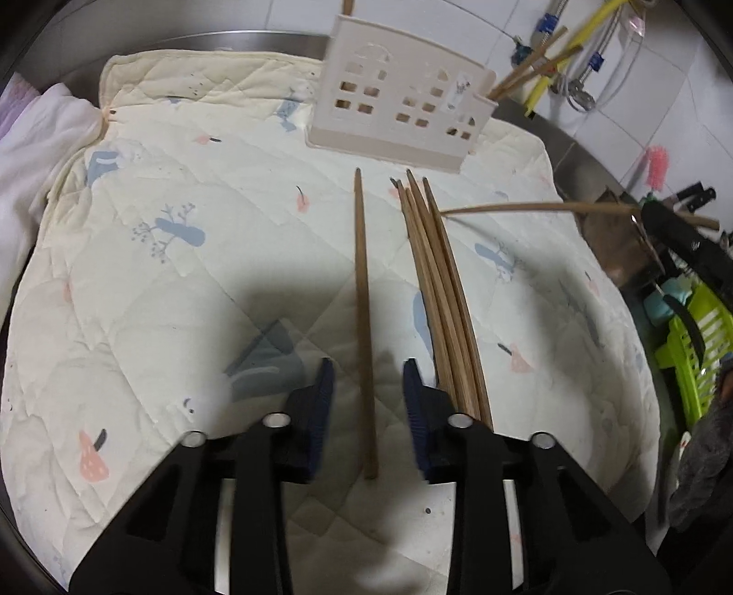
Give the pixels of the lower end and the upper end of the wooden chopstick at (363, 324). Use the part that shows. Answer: (371, 478) and (357, 168)
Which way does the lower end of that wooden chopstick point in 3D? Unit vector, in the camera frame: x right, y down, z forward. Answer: (0.04, 0.84, -0.55)
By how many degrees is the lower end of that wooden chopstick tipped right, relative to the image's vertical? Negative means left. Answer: 2
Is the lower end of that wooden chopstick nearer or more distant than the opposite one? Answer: Nearer
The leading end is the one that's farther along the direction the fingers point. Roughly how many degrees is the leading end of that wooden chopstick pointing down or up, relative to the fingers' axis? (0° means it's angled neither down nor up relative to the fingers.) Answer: 41 degrees up
